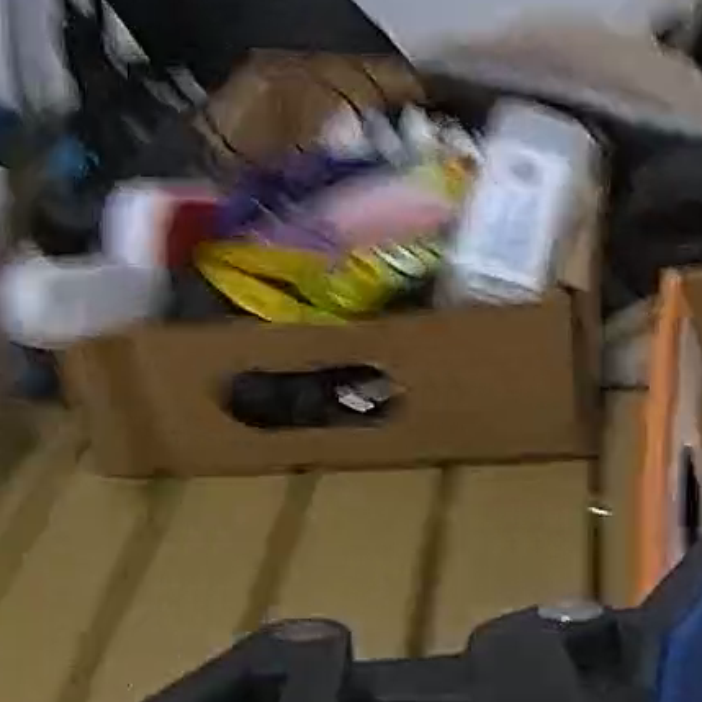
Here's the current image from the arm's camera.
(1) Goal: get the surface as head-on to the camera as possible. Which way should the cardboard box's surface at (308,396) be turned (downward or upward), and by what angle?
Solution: Turn it up by 33°.
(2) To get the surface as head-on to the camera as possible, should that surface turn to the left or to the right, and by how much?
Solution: Turn it right by 14°.
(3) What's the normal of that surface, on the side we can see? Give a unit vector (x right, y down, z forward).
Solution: x=-0.18, y=0.49, z=-0.85
